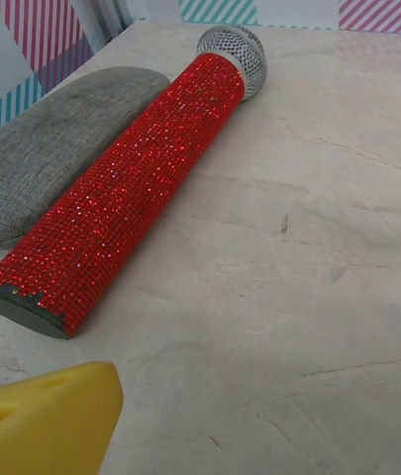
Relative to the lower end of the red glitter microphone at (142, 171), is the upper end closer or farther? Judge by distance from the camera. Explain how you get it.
Ends: upper (255, 34); lower (18, 323)
Axis, lower to upper (right, down, forward): [0.44, -0.76, 0.48]
Result: Farther
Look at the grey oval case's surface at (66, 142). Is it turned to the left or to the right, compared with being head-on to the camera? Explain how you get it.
Normal (right, down, forward): [-0.15, -0.61, -0.78]
Result: Left
